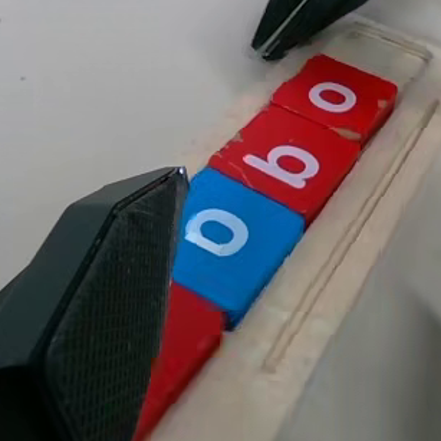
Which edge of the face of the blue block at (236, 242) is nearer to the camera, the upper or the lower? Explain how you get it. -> Normal (right, down, forward): (0.00, -0.62, -0.78)
Result: lower
